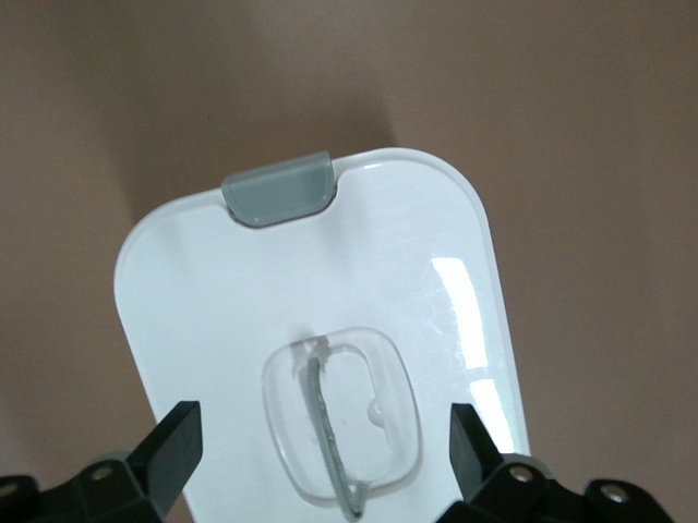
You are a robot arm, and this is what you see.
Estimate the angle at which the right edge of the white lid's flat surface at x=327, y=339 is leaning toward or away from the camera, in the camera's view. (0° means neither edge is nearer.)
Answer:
away from the camera by 1°
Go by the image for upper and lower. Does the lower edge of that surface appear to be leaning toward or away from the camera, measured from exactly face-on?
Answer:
away from the camera
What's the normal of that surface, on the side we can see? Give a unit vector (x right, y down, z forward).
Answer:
(0.06, 0.22, -0.97)
